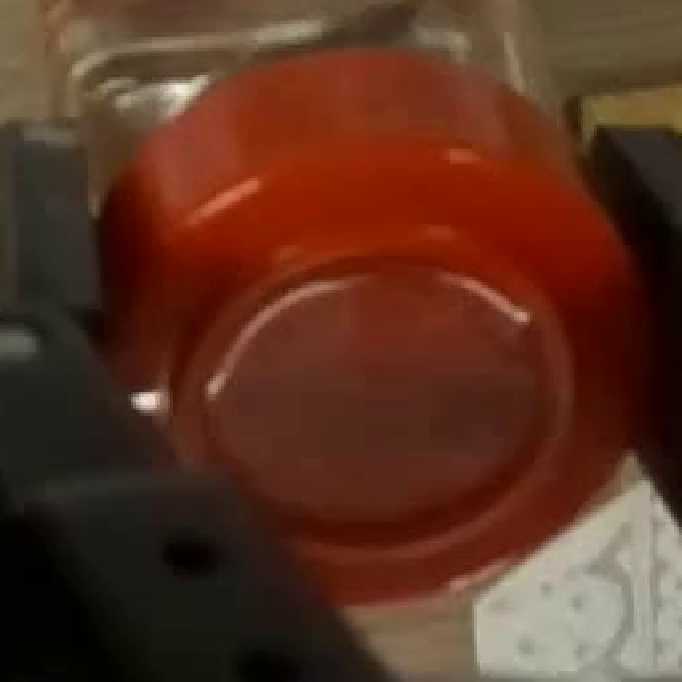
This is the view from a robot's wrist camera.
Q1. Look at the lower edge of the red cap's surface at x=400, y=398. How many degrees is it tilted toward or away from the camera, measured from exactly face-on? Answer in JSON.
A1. {"direction": "away", "degrees": 33}

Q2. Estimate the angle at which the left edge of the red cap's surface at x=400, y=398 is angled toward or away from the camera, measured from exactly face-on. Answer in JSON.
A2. {"direction": "toward", "degrees": 13}

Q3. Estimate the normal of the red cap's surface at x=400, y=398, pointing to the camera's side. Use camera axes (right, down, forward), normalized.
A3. x=0.17, y=0.52, z=-0.84

